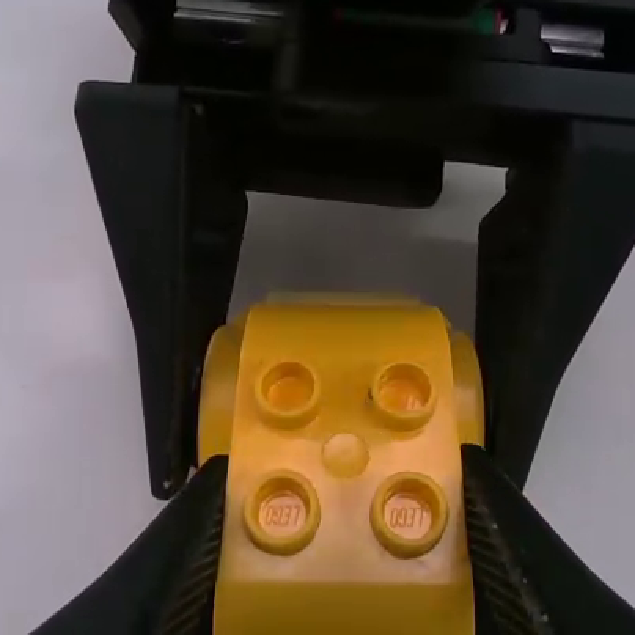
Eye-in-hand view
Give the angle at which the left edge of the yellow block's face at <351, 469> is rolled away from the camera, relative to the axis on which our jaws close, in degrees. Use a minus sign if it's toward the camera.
-2

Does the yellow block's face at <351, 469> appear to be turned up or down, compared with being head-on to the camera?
Up

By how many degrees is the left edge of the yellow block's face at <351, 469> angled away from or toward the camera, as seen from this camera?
Toward the camera by 3°

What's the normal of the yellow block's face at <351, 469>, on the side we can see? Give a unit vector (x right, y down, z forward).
x=-0.01, y=-0.45, z=-0.89

